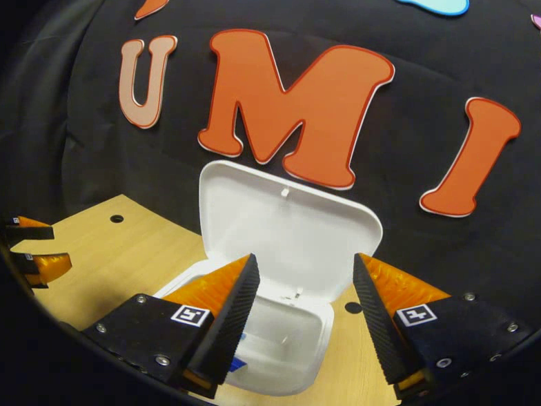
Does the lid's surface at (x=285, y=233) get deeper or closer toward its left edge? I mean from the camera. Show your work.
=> Normal (right, down, forward): [-0.43, 0.47, -0.77]
Result: Deeper
